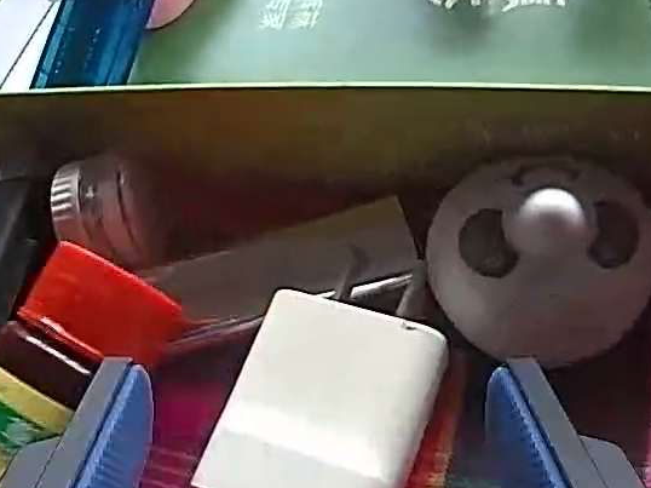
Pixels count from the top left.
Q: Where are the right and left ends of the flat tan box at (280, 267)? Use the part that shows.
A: (409, 227) and (151, 305)
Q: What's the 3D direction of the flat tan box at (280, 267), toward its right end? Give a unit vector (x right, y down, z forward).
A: [0.95, -0.29, -0.08]
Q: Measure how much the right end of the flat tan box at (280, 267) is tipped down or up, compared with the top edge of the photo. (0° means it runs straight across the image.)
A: Up by 17°.
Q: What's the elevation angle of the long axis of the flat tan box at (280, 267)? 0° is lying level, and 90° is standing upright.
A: 2°.
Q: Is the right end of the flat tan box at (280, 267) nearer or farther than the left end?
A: Nearer.
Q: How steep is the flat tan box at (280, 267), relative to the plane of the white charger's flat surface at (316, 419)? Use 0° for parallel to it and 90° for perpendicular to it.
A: 4°.
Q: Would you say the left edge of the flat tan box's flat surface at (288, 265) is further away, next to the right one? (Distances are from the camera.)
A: Yes.
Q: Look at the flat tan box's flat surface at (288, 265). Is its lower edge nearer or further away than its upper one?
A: Nearer.
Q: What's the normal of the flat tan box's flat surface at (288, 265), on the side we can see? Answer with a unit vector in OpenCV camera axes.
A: [-0.23, -0.52, -0.82]
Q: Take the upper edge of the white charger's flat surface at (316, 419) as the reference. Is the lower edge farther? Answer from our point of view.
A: No.
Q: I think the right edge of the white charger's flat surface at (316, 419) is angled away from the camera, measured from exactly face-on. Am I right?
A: No.
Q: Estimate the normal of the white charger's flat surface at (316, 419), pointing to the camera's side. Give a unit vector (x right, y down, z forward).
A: [-0.15, -0.49, -0.86]
